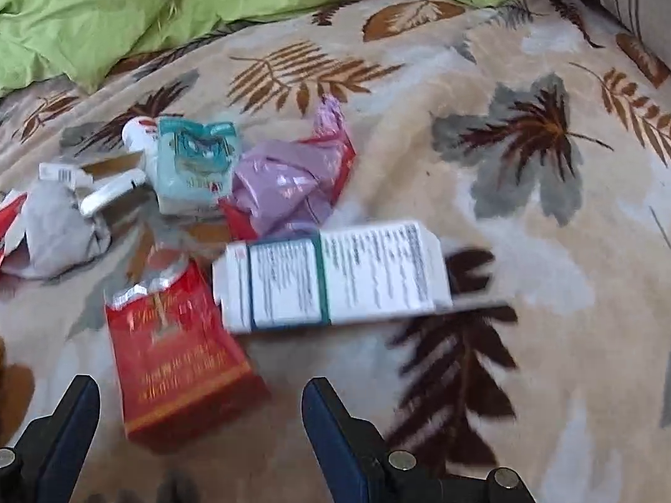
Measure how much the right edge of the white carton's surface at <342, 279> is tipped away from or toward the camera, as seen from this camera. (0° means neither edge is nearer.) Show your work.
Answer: Normal (right, down, forward): (-0.07, -0.34, -0.94)
Result: 3 deg toward the camera
